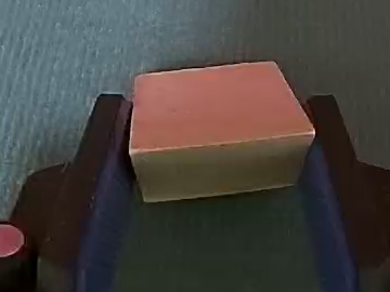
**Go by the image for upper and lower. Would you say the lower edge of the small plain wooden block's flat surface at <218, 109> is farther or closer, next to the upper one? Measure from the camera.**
Closer.

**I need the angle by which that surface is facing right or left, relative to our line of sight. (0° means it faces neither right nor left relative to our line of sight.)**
Left by 5°.

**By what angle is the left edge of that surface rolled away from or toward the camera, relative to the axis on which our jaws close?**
Away by 3°.

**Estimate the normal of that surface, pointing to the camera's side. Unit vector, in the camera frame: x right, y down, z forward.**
[-0.06, -0.84, -0.54]

